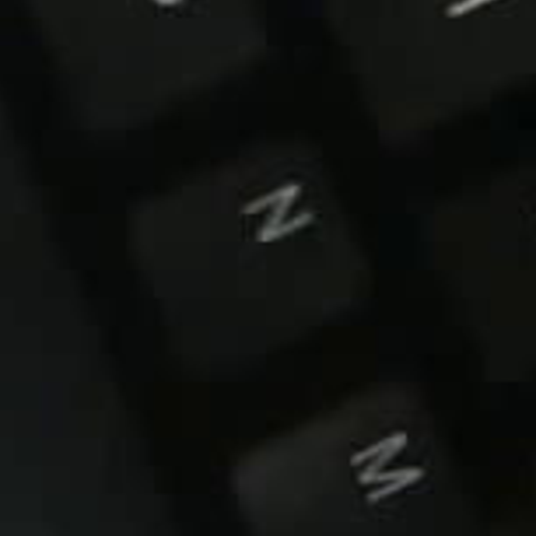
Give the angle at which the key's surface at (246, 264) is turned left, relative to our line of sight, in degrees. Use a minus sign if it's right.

20

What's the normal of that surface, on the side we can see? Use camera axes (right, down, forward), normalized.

x=-0.33, y=0.10, z=-0.94

